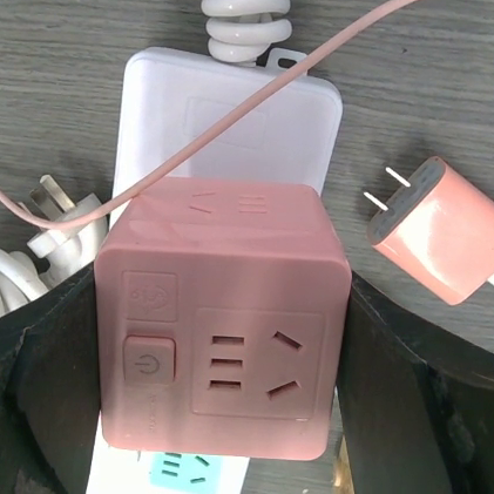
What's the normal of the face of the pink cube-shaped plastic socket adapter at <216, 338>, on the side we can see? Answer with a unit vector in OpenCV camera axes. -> [0.02, 0.29, -0.96]
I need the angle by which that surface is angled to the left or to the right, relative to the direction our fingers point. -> 0°
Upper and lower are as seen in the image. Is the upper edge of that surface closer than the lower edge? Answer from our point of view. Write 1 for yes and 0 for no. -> 1
